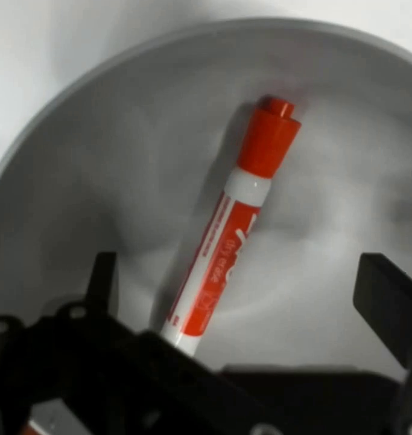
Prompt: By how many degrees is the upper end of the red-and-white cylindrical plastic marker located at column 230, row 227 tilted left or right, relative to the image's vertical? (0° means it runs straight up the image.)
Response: Right by 25°

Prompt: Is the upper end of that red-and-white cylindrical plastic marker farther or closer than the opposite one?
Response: Closer

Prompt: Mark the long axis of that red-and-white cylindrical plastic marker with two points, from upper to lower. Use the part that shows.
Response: column 287, row 102 and column 174, row 347

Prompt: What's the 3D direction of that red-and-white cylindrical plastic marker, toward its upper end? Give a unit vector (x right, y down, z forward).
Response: [0.38, -0.88, -0.28]

